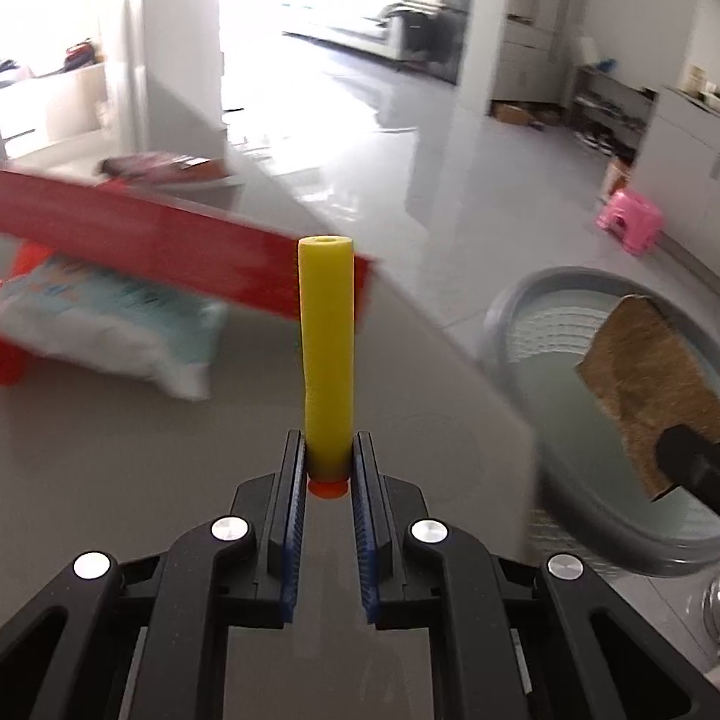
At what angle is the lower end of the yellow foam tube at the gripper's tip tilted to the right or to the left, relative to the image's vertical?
Right by 1°.
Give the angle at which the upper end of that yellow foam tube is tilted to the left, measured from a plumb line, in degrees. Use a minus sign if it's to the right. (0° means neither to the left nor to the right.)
7
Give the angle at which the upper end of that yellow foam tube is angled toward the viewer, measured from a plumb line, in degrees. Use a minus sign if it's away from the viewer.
-29
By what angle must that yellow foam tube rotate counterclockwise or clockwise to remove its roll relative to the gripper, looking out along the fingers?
Turn it CW by 1°.
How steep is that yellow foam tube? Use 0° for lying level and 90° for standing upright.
60°.
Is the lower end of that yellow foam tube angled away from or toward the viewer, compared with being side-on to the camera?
Away.
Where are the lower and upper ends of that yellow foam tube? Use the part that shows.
<329, 499> and <326, 236>
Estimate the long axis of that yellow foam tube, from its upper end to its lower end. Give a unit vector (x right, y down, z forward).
(-0.01, 0.94, 0.34)
